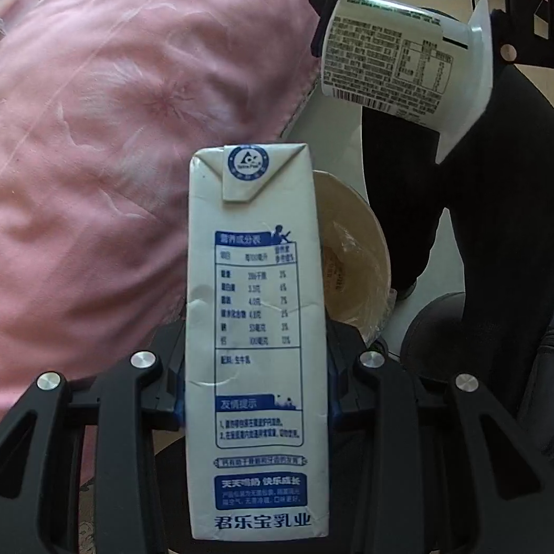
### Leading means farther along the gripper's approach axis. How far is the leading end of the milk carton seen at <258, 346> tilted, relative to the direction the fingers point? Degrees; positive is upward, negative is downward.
53

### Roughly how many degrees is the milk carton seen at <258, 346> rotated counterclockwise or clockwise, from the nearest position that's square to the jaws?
0°

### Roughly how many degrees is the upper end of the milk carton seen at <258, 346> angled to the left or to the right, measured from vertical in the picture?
0°

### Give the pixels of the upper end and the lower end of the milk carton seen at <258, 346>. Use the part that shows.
<259, 144> and <258, 541>

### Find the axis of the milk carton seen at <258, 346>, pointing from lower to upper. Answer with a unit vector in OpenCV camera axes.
(-0.01, -0.98, 0.20)

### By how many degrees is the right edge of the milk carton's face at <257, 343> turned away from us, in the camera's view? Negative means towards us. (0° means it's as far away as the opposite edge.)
1

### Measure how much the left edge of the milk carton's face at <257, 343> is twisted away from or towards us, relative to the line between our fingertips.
towards by 1°

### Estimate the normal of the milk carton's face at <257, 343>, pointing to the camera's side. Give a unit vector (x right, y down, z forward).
(0.08, -0.20, -0.98)

